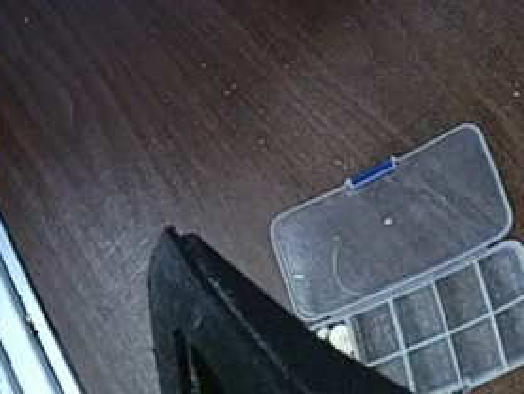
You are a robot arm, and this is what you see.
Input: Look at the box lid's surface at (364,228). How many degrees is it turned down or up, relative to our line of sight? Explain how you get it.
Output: Normal (right, down, forward): [-0.29, -0.20, -0.94]
Result: 9° up
